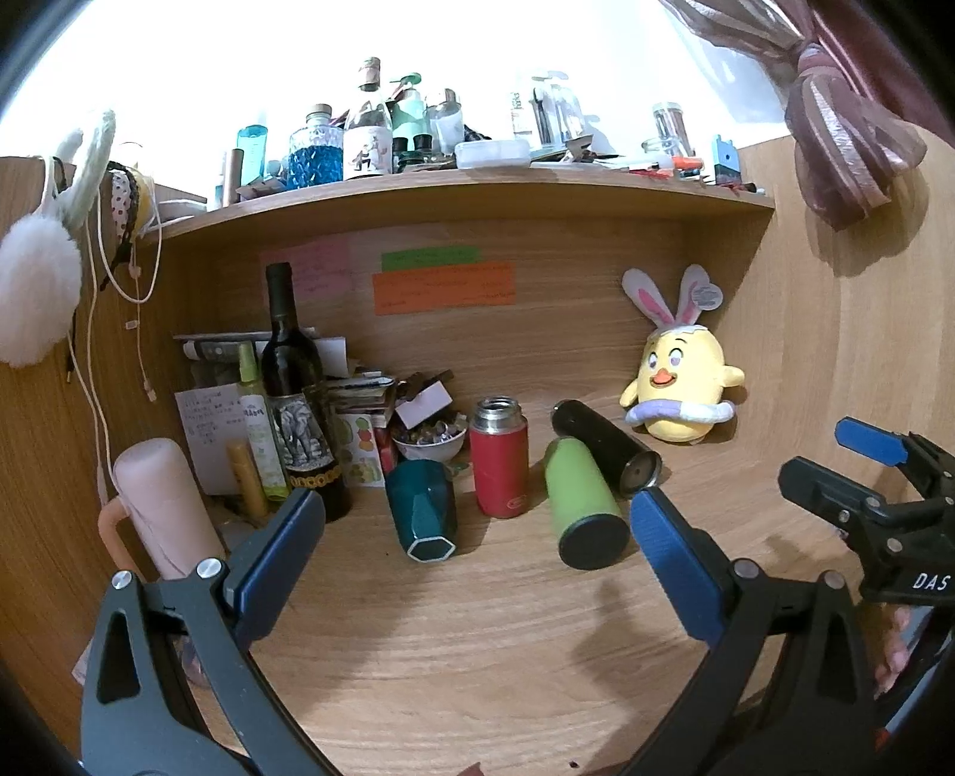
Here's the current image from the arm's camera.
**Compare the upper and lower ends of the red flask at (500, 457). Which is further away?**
the lower end

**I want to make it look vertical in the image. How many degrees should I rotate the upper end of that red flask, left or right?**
turn it 5° right

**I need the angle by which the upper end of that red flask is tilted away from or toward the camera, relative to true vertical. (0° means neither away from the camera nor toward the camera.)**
5° away from the camera

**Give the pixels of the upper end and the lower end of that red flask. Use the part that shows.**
(495, 396) and (505, 517)

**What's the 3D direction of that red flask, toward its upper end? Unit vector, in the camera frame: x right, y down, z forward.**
(-0.10, -0.97, -0.21)

